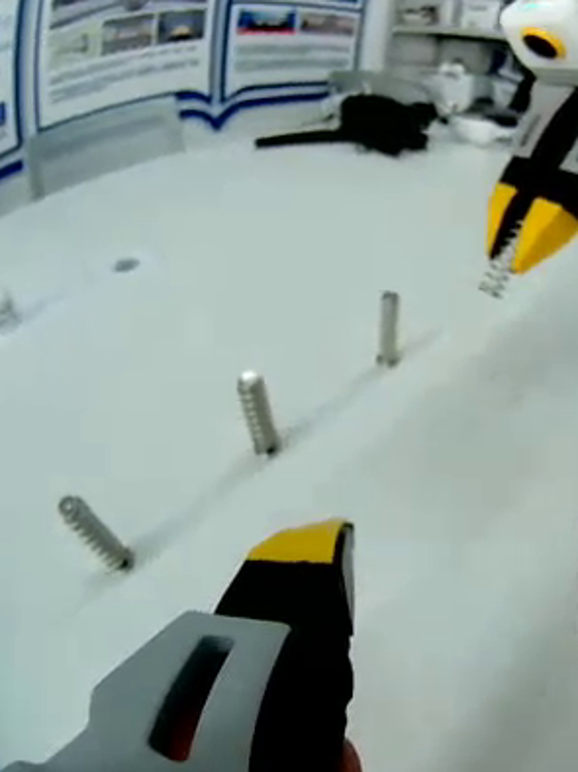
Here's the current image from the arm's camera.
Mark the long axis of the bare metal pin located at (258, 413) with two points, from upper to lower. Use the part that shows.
(247, 371) and (270, 454)
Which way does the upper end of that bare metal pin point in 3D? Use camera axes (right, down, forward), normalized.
x=-0.12, y=-0.73, z=-0.68
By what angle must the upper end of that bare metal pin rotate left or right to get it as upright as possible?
0°.
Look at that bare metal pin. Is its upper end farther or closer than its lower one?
Closer.
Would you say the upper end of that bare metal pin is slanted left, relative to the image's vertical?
Yes.
